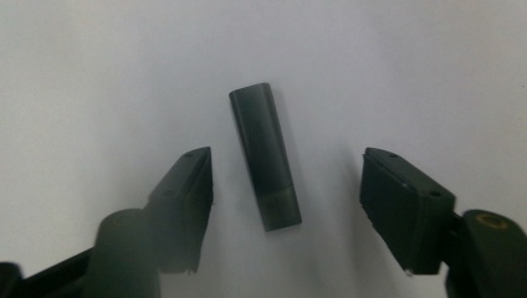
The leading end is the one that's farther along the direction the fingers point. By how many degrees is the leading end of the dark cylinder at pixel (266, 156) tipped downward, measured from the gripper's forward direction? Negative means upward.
-68
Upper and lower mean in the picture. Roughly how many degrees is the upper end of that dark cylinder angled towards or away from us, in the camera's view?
2° away
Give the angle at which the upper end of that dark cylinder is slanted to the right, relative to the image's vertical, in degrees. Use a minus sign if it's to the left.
-13
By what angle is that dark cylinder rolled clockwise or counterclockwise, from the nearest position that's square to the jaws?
14° CCW
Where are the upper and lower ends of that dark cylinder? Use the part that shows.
(250, 86) and (283, 228)
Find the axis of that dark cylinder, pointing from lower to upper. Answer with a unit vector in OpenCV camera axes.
(-0.23, -0.97, 0.07)
